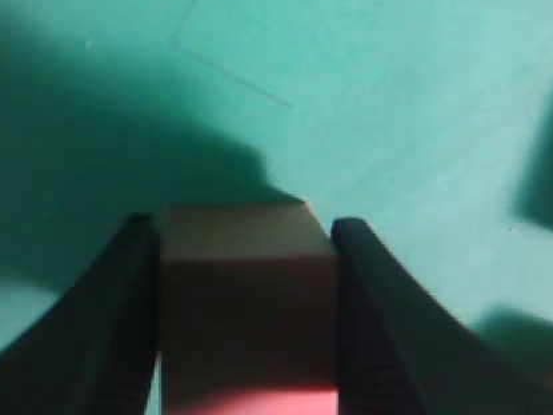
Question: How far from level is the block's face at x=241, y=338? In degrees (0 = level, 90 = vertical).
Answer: 5°

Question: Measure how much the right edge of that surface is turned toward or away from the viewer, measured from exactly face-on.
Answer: 6° away

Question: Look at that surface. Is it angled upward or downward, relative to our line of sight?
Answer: down

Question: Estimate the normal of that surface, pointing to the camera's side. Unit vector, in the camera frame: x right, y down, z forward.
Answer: x=0.14, y=0.31, z=-0.94

